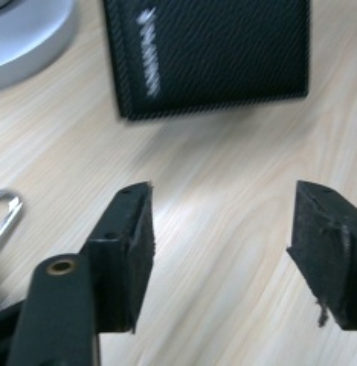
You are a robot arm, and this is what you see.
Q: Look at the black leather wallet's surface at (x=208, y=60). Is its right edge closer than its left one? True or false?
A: False
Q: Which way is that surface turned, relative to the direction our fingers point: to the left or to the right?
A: To the right
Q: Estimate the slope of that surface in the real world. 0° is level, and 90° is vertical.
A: 50°
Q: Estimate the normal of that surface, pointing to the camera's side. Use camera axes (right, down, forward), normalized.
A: [0.24, 0.27, -0.93]
